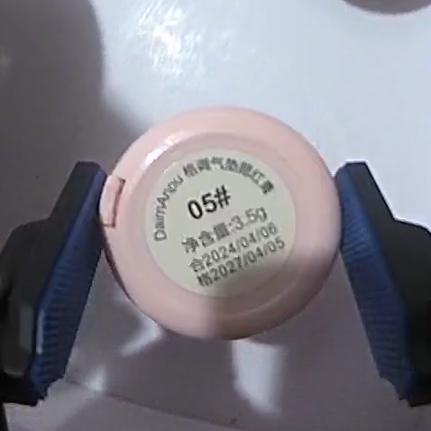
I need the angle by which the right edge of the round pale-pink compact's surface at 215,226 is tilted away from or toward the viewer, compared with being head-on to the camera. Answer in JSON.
{"direction": "toward", "degrees": 1}
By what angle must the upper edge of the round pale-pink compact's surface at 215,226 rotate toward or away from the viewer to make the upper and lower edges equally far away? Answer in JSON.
{"turn": "away", "degrees": 4}
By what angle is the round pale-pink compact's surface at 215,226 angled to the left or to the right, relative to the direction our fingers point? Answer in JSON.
{"direction": "left", "degrees": 1}
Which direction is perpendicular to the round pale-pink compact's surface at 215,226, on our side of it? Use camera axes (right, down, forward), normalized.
[-0.01, 0.05, -1.00]
